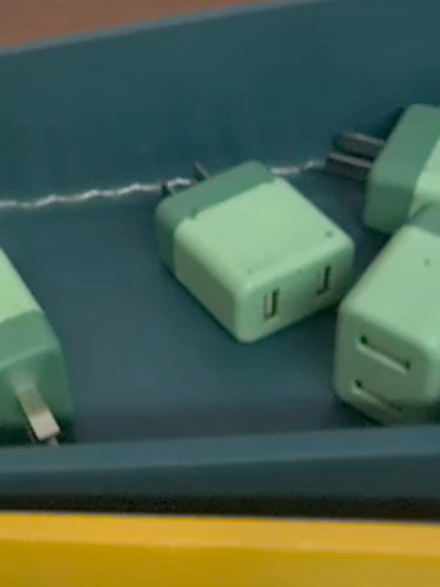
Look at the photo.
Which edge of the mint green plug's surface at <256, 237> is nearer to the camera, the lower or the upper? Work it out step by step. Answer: Normal (right, down, forward): [0.02, -0.66, -0.75]
Result: The lower edge.
